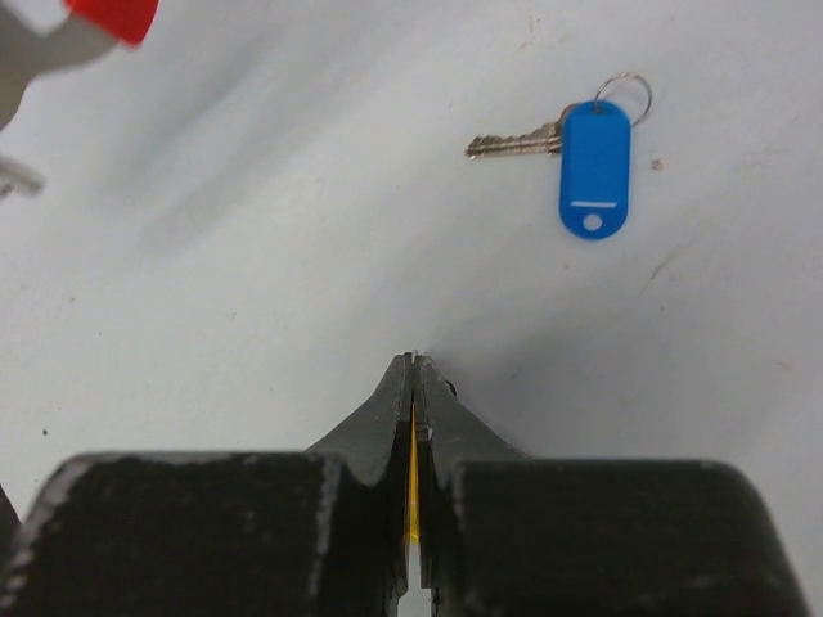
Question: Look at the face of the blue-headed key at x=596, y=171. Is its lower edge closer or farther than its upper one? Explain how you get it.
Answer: Normal (right, down, forward): [-0.16, -0.10, -0.98]
Result: closer

